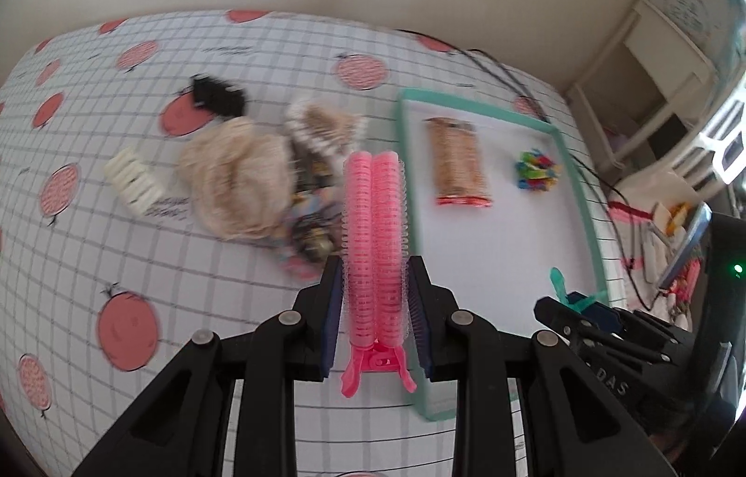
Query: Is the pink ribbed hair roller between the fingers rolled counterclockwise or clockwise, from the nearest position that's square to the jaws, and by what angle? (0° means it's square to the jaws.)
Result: 2 degrees counterclockwise
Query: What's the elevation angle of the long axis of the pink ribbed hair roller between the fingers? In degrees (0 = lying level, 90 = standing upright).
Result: 15 degrees
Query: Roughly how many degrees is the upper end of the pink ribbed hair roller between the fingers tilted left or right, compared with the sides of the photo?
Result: 1 degree left
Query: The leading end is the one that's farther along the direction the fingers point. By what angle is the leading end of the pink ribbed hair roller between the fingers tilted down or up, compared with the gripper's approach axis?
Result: 62 degrees up
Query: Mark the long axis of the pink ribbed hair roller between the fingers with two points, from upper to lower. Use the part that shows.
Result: column 371, row 151 and column 377, row 396
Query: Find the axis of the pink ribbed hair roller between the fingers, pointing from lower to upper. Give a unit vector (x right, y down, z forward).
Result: (-0.02, -1.00, 0.05)
